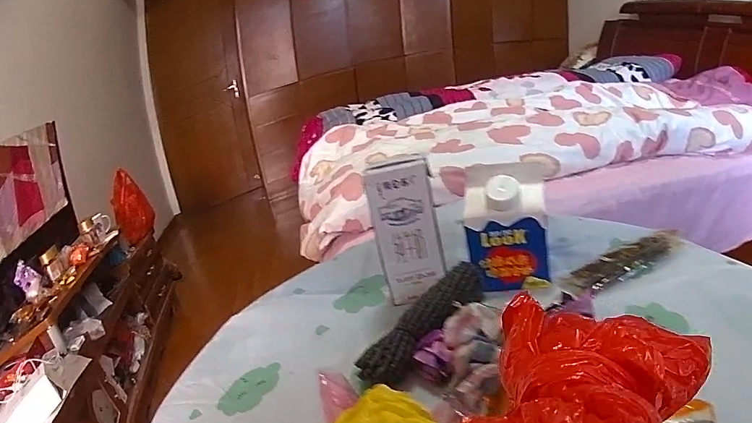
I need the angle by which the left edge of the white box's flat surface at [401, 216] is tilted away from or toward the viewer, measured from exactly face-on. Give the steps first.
Normal (right, down, forward): [-0.16, 0.35, -0.92]
Result: Away by 6 degrees
